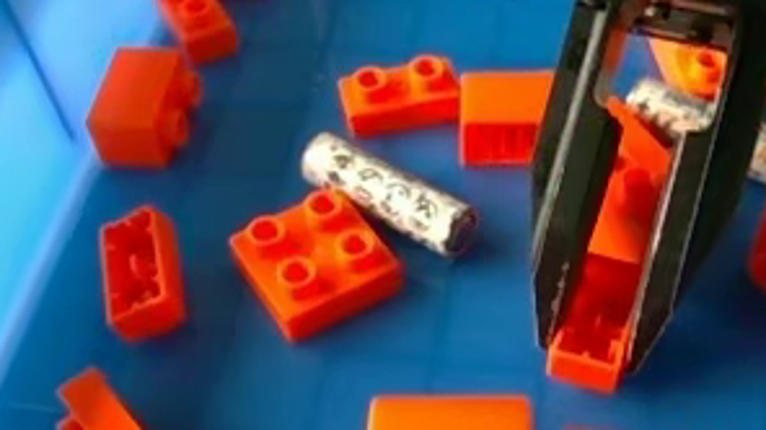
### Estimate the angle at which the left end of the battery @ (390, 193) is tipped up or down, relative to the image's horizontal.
30° up

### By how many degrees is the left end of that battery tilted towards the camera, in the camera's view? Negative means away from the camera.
-31

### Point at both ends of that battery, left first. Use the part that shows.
(307, 147) and (471, 240)

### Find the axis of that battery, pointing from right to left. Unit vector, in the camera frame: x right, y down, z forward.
[-0.75, -0.43, 0.51]

